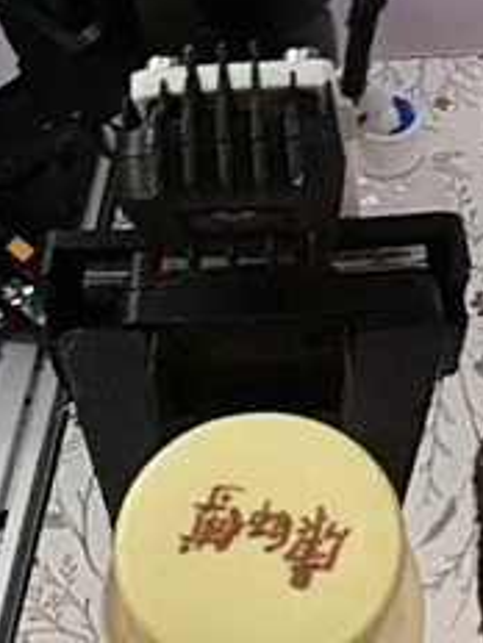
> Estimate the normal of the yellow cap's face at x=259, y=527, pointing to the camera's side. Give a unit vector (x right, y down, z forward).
(-0.06, -0.42, -0.91)
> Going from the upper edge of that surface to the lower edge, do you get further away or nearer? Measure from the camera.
Nearer
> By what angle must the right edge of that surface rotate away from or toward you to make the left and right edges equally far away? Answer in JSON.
{"turn": "away", "degrees": 2}
